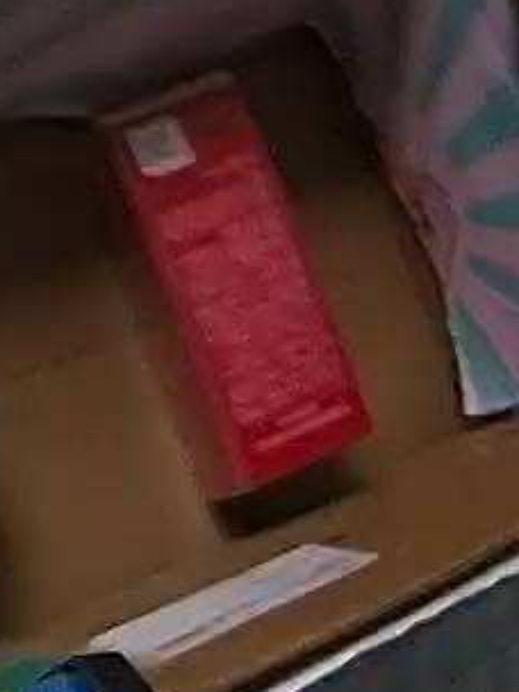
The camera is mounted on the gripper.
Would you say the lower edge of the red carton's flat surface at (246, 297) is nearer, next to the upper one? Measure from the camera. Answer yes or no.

Yes

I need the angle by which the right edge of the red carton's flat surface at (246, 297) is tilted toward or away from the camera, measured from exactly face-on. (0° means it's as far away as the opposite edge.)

Away from the camera by 19°

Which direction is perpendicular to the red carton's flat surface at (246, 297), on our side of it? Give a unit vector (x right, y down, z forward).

x=0.33, y=-0.17, z=-0.93

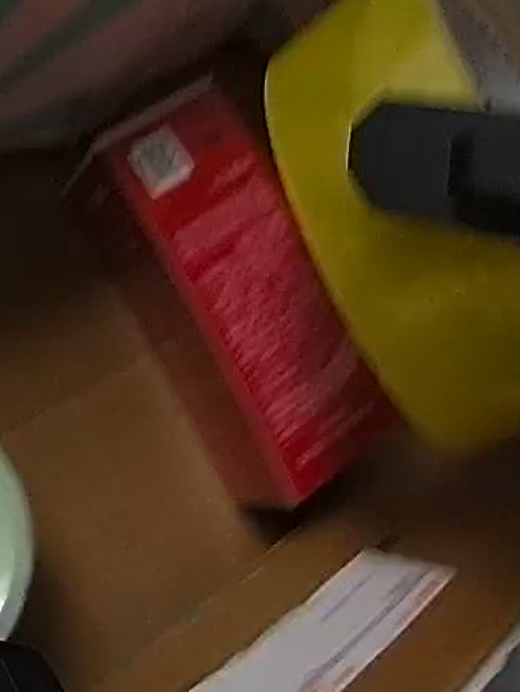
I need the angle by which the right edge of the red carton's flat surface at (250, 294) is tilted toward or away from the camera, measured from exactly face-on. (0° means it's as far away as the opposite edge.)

Away from the camera by 28°

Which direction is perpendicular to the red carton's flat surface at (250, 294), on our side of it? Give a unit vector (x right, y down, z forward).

x=0.48, y=-0.15, z=-0.87

